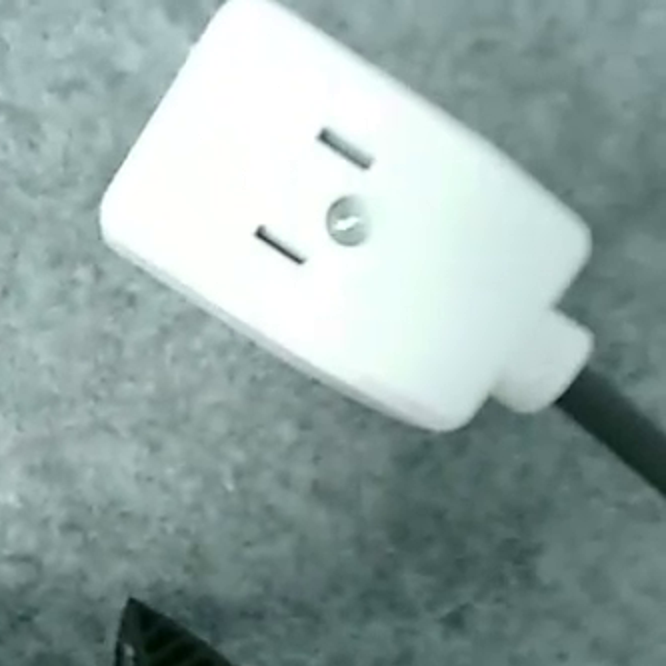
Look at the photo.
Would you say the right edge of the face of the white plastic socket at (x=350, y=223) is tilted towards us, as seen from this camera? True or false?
false

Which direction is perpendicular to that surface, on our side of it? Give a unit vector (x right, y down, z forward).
[0.27, 0.00, -0.96]

